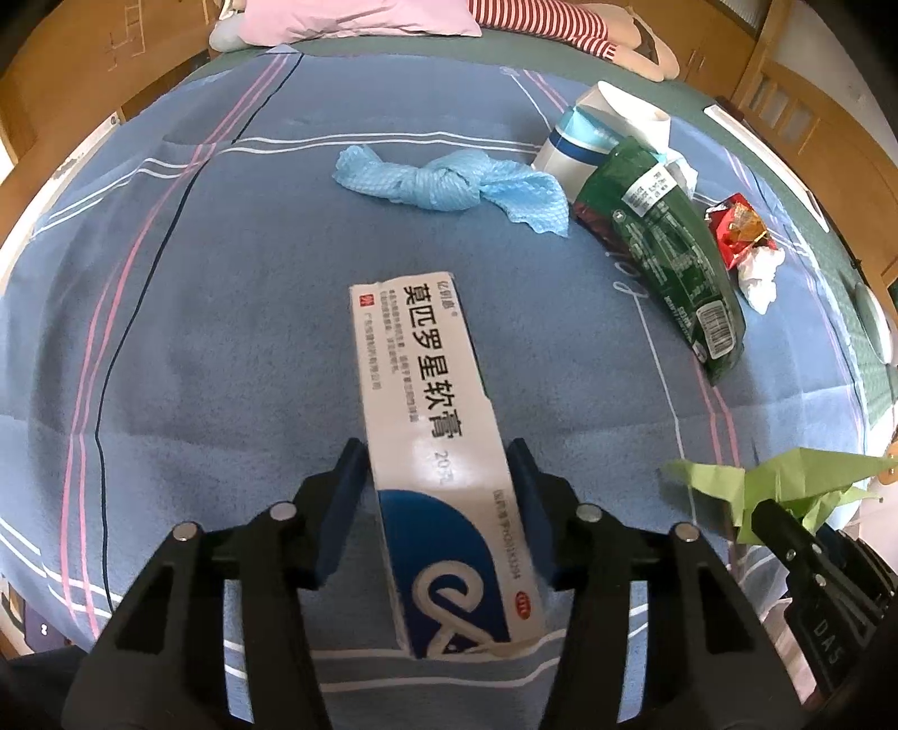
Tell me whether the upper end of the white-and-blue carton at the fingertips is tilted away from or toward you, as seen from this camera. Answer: Away
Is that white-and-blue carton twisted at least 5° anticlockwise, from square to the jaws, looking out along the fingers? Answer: Yes
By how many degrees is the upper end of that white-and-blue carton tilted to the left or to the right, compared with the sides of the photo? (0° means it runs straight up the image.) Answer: 11° left
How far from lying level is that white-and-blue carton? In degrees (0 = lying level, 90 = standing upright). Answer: 4°
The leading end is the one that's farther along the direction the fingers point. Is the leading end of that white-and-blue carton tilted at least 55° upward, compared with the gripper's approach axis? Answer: No
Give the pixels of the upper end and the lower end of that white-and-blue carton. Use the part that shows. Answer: (403, 275) and (481, 666)
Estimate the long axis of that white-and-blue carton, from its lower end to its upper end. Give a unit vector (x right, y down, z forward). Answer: [-0.20, -0.87, 0.46]
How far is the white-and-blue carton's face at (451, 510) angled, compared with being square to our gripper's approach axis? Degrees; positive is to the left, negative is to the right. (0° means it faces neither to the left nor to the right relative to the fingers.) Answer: 1
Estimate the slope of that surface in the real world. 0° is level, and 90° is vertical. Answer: 6°
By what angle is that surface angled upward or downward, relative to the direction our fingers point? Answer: 44° up
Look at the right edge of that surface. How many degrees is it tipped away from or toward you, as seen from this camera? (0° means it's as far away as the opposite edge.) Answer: 3° away
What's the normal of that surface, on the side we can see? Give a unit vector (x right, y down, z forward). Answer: [0.04, -0.47, -0.88]
